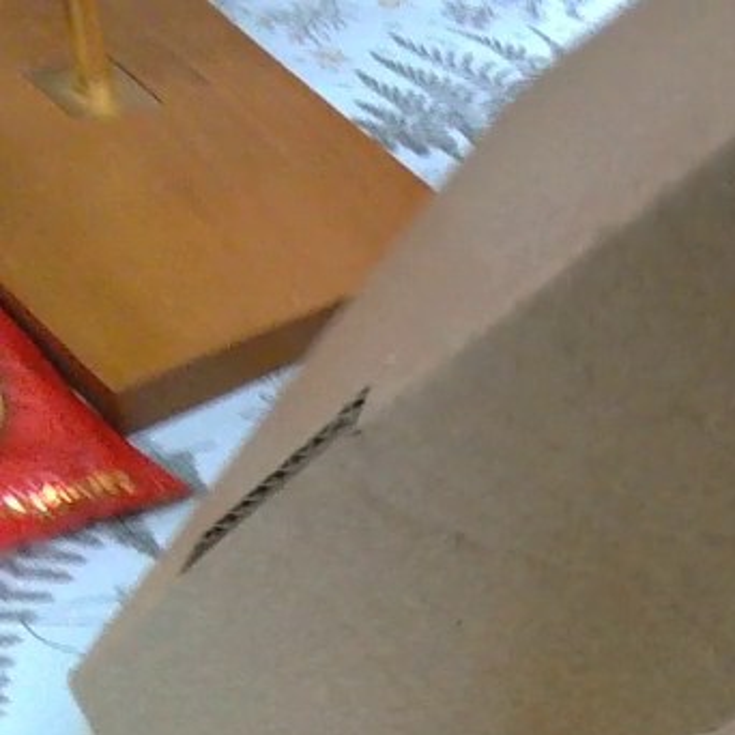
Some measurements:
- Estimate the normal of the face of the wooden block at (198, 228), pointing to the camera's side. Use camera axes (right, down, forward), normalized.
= [0.06, -0.69, -0.72]
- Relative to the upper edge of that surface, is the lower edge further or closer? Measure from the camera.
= Closer
